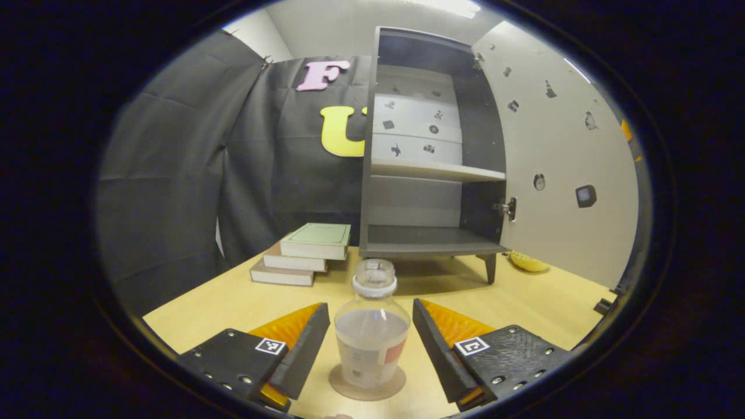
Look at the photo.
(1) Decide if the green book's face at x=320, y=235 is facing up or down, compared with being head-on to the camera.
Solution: Up
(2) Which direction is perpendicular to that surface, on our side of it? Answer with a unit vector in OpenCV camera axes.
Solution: x=0.05, y=-0.99, z=-0.12
